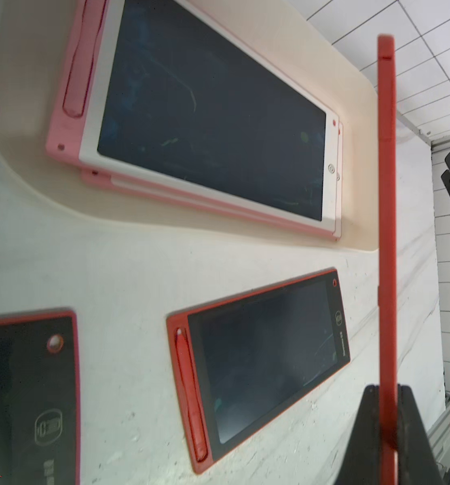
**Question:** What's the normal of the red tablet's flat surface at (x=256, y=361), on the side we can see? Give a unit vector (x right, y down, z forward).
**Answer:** x=0.44, y=-0.09, z=-0.89

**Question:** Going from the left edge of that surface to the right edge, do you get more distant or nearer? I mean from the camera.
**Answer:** More distant.

